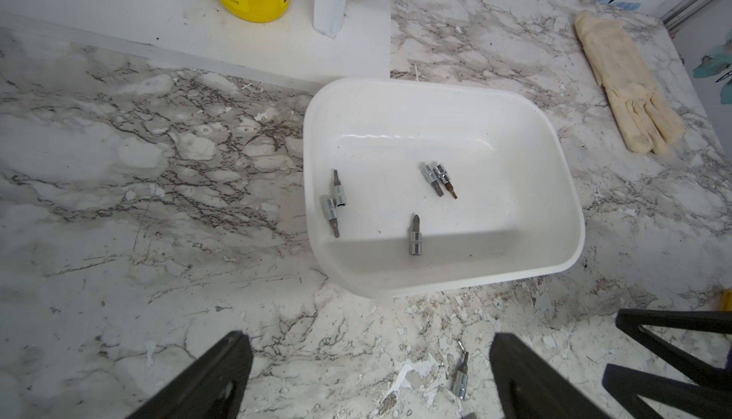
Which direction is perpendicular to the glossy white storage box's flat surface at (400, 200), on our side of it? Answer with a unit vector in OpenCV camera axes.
(0.25, -0.25, -0.94)
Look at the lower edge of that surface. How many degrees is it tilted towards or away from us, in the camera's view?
17° towards us
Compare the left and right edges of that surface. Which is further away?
The right edge
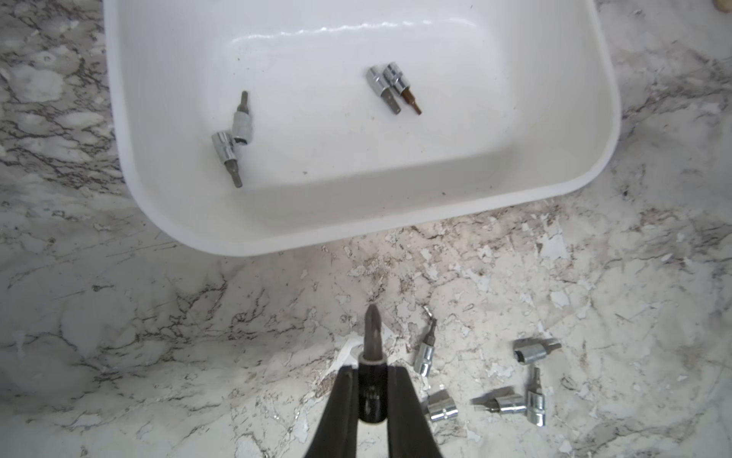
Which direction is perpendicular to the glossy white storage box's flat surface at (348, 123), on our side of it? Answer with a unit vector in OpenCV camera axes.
(0.11, -0.11, -0.99)
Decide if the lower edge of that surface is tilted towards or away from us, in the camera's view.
Towards us
